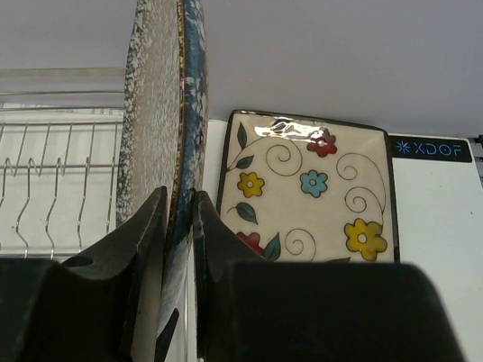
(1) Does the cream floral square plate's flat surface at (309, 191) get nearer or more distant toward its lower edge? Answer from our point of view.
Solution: nearer
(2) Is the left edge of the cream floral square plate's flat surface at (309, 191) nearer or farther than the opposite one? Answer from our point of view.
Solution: nearer
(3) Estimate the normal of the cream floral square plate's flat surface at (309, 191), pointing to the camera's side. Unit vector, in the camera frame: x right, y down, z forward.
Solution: x=0.10, y=-0.33, z=-0.94
